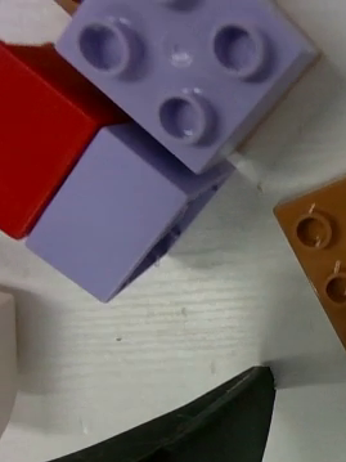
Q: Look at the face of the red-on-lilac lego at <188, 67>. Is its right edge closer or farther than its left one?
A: closer
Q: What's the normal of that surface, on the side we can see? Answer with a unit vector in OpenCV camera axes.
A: (-0.35, 0.30, -0.89)
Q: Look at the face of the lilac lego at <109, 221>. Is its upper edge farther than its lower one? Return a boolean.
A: false
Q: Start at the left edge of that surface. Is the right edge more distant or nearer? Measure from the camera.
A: nearer
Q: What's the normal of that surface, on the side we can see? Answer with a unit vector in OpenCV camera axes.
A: (-0.37, 0.31, -0.87)
